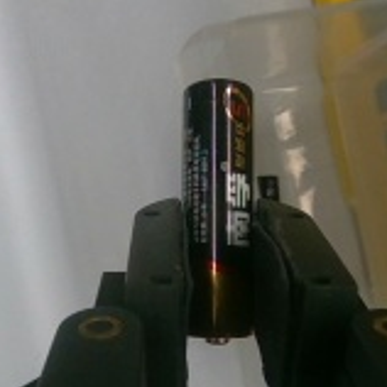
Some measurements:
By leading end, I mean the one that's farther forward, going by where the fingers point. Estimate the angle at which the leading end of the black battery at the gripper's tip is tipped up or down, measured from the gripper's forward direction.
up by 68 degrees
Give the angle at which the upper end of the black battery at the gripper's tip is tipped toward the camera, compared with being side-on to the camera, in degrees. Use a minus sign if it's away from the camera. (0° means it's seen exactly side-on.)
-7
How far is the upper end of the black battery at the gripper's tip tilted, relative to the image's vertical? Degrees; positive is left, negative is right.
0
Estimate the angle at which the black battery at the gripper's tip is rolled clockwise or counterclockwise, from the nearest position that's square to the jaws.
clockwise by 1 degree
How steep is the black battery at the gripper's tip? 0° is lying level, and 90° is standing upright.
4 degrees
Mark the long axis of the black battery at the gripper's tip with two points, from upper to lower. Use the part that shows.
[219, 79] and [218, 339]
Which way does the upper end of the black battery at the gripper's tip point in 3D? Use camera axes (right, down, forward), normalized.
(0.01, -0.99, 0.15)
